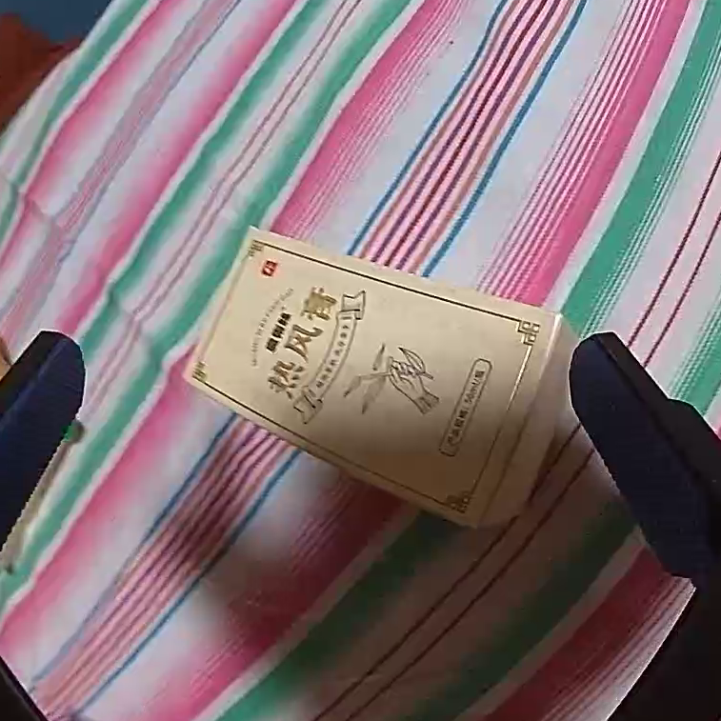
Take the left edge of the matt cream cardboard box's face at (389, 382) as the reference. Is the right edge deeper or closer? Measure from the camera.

closer

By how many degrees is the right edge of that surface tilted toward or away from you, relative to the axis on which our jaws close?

toward me by 30 degrees

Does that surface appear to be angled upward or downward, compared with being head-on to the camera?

upward

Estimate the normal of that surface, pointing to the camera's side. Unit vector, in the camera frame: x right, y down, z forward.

(-0.45, -0.19, -0.87)

